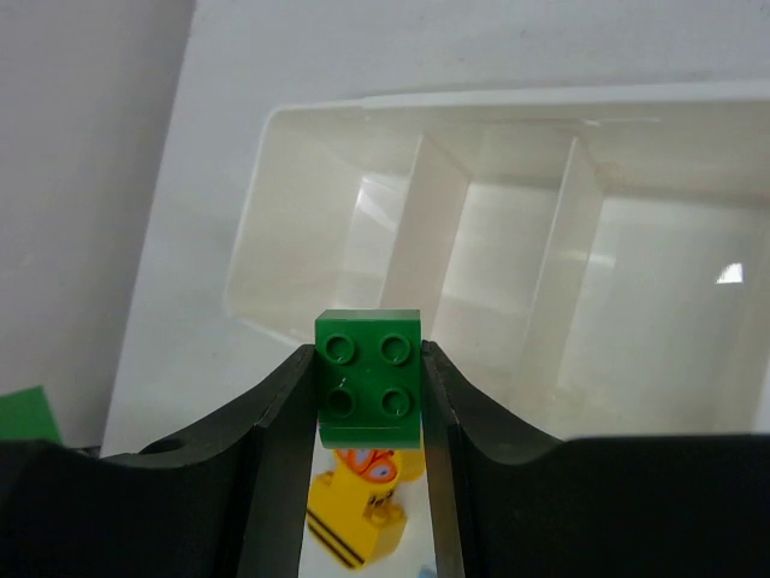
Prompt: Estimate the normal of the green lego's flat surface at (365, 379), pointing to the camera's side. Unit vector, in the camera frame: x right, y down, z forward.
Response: x=-0.02, y=0.11, z=-0.99

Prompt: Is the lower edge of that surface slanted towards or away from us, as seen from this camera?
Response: away

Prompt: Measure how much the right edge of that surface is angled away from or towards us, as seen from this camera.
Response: towards by 4 degrees

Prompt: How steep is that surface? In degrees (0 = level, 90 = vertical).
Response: 39 degrees

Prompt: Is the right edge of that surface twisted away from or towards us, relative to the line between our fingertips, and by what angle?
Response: towards by 1 degree

